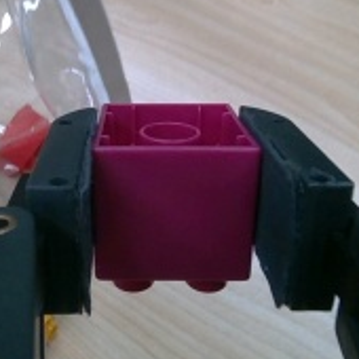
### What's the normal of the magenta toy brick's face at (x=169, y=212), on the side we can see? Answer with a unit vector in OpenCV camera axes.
[0.07, 0.36, -0.93]

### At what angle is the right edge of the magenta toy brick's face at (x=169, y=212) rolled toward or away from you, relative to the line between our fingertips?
2° toward

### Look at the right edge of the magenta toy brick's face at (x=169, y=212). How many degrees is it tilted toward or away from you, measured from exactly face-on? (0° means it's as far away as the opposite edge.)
3° away

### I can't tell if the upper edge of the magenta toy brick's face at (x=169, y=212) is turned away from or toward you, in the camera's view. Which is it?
toward

